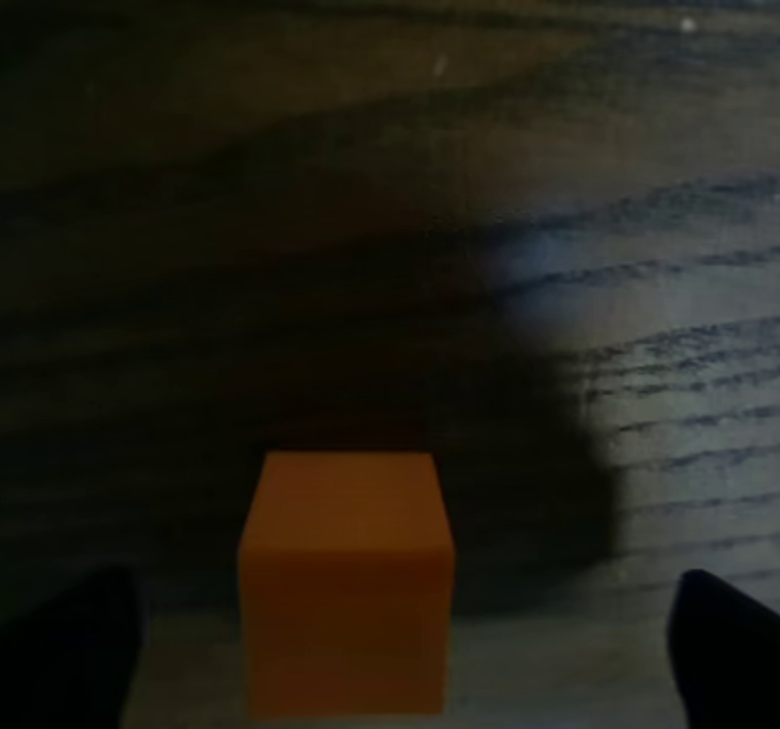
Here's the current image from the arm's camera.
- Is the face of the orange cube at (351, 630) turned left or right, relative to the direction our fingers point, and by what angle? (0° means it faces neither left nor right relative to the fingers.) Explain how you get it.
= Normal (right, down, forward): x=0.03, y=0.22, z=-0.98
Fingers: x=0.07, y=-0.45, z=0.89
Result: 6 degrees right.
